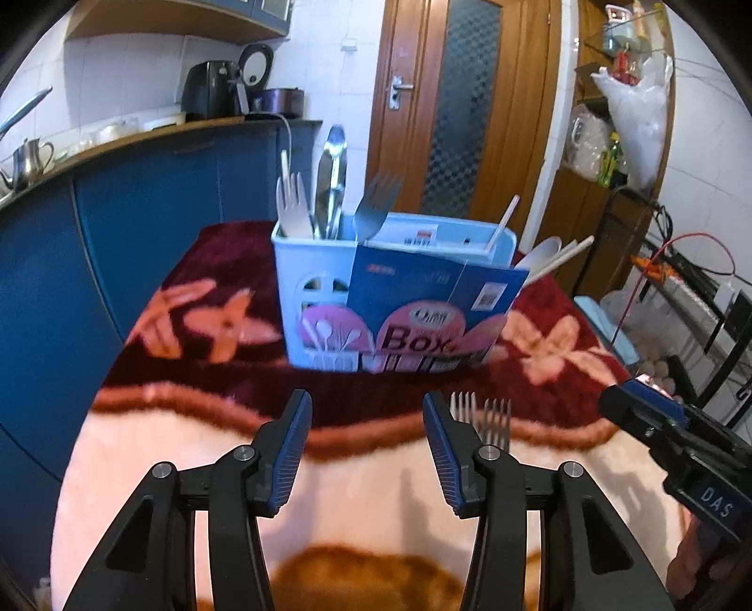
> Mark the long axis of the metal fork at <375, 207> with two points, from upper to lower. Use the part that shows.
<391, 173> and <358, 242>
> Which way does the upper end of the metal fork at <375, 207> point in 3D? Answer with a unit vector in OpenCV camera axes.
[0.41, -0.76, -0.51]
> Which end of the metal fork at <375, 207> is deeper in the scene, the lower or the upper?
Lower
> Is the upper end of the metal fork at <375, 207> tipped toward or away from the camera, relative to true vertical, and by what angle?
3° away
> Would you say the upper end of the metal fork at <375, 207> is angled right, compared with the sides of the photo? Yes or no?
Yes
